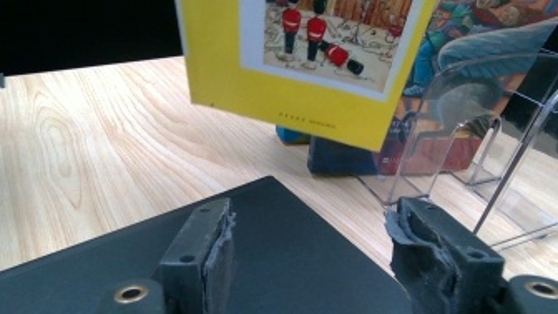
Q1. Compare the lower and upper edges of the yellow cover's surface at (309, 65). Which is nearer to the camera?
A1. the upper edge

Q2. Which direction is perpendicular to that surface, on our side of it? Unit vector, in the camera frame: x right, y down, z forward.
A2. [-0.20, 0.53, -0.82]

